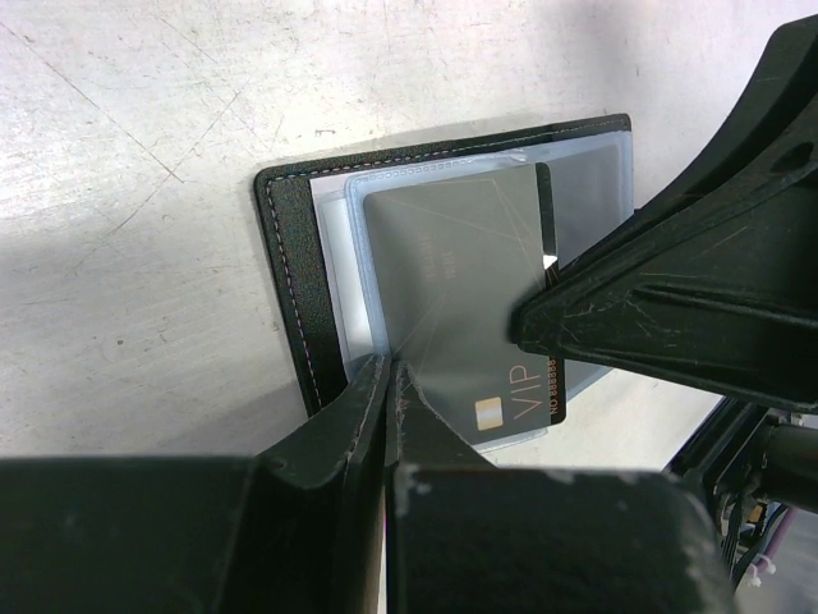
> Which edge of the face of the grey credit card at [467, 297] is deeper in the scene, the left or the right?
Right.
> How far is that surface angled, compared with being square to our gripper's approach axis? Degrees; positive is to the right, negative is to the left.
21
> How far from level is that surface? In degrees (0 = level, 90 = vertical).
24°.
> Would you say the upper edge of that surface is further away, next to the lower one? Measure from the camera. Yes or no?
No.
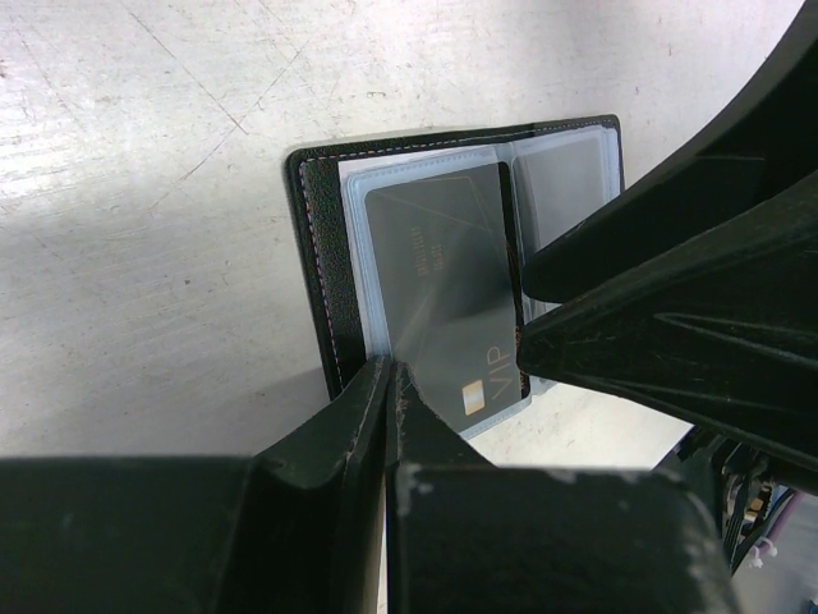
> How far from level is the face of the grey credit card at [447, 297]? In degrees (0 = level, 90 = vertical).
3°.
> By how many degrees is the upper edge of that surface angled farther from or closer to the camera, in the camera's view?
Closer by 6°.
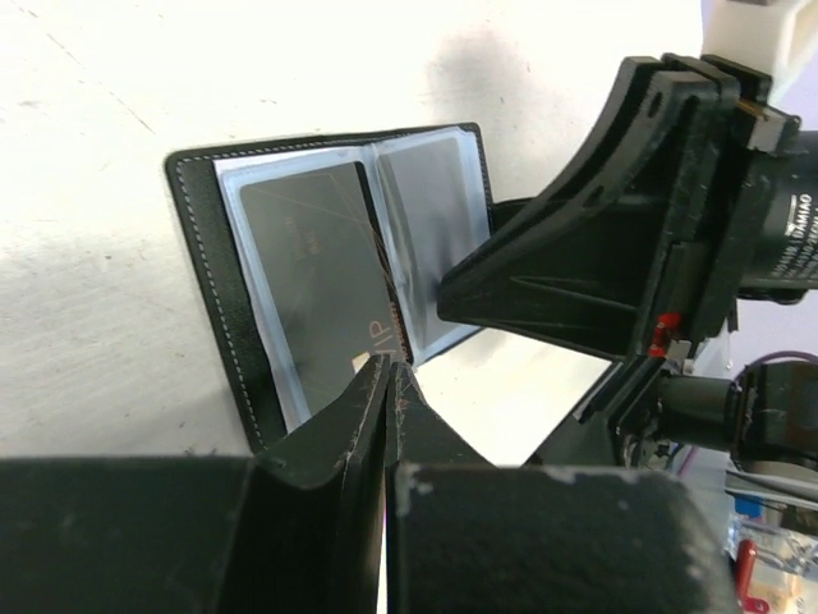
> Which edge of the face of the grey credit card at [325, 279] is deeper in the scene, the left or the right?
Right.
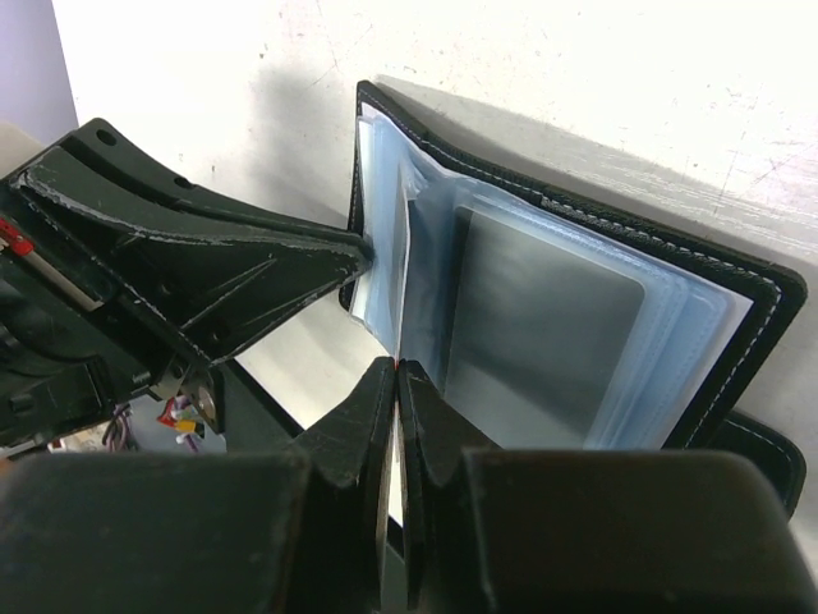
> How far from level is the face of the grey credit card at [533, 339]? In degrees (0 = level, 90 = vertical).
3°.
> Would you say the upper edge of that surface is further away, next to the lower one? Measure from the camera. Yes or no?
No.
